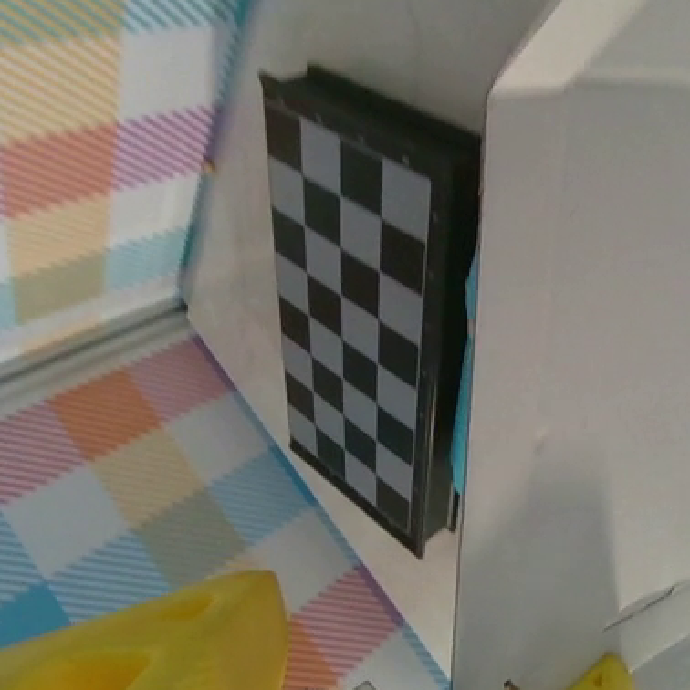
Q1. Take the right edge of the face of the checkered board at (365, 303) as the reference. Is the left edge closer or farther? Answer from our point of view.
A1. farther

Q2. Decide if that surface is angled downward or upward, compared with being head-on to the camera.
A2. downward

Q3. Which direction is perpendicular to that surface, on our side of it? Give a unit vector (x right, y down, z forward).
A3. (-0.76, 0.40, -0.50)

